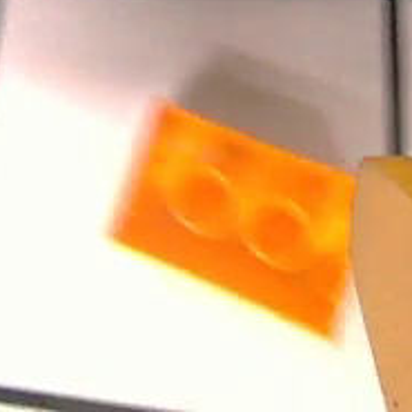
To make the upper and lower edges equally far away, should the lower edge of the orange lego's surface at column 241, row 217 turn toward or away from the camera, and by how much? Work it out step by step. Normal (right, down, forward): x=-0.03, y=-0.02, z=-1.00
Result: Turn it away from the camera by 1°
